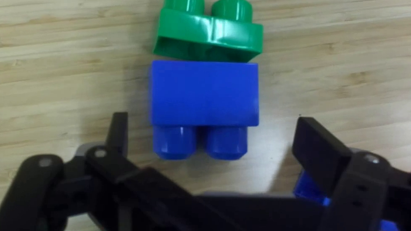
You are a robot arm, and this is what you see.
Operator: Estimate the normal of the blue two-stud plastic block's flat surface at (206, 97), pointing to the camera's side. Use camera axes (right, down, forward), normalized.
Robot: [0.26, 0.04, -0.96]
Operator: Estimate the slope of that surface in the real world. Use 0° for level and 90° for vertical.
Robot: 2 deg
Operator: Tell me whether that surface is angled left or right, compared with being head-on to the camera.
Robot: right
